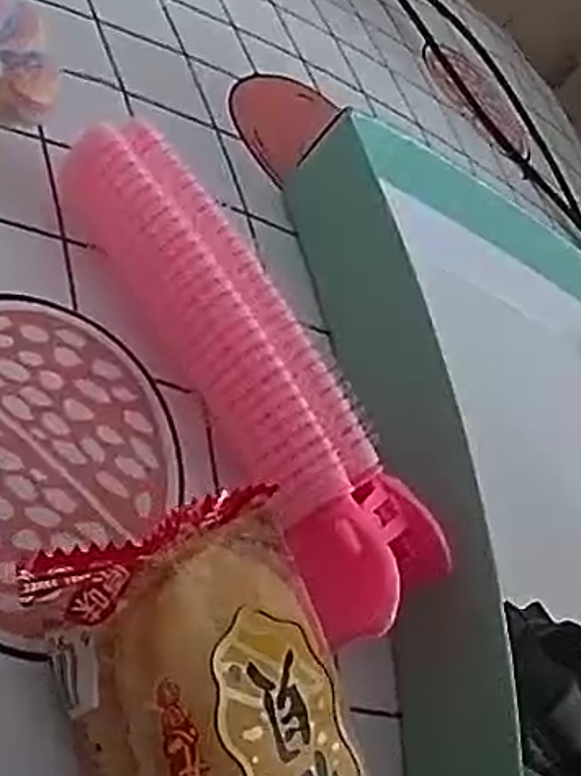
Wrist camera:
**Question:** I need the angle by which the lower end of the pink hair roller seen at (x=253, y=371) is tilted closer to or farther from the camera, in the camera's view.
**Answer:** 11° closer.

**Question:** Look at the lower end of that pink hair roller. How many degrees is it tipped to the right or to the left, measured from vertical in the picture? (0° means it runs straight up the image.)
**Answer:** 31° right.

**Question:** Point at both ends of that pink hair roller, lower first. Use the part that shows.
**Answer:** (x=385, y=631) and (x=86, y=132)

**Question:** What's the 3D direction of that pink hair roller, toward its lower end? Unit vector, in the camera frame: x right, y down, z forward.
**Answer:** x=0.53, y=0.83, z=-0.14

